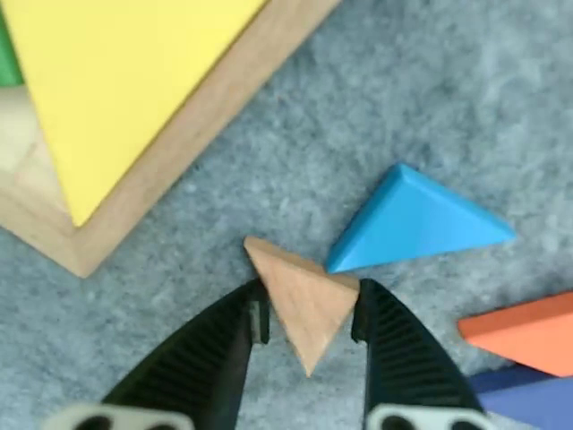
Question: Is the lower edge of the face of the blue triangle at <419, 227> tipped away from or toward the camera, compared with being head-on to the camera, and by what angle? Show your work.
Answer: Normal (right, down, forward): (-0.07, 0.49, -0.87)
Result: 32 deg away from the camera

